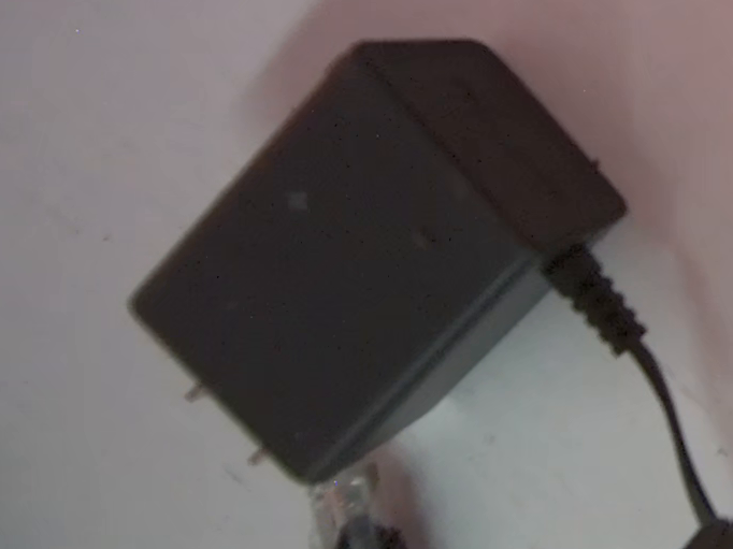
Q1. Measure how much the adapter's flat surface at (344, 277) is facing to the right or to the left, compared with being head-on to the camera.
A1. Left by 45 degrees

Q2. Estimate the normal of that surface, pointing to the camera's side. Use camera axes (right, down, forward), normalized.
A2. x=-0.67, y=0.25, z=-0.70

